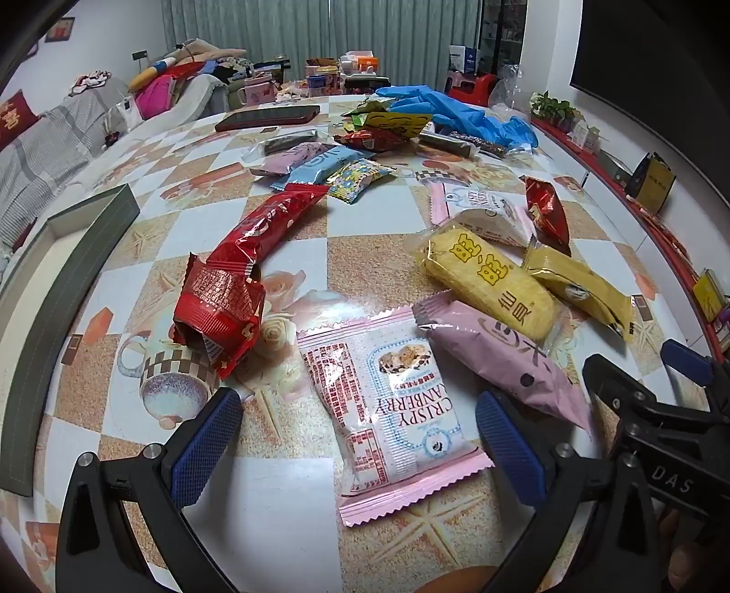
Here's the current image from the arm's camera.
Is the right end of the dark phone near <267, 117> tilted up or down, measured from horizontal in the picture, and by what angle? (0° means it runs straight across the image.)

Up by 6 deg.

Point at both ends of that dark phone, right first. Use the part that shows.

<320, 113> and <214, 124>

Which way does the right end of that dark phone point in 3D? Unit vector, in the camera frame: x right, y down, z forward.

[0.99, 0.12, -0.06]

